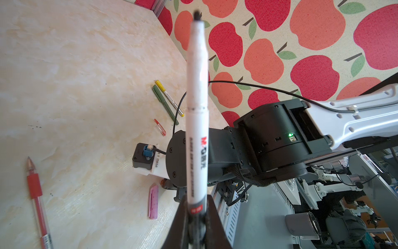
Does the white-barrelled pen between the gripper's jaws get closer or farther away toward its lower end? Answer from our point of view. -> farther away
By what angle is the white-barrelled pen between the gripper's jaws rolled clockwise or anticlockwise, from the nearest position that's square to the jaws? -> 0°
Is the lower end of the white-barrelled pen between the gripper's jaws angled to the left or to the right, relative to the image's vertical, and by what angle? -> 0°
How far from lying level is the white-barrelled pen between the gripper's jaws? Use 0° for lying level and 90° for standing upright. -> 37°
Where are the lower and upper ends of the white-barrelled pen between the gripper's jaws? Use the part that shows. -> (196, 247) and (197, 11)
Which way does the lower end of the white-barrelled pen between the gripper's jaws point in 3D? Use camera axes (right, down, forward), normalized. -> x=-0.01, y=0.95, z=0.31
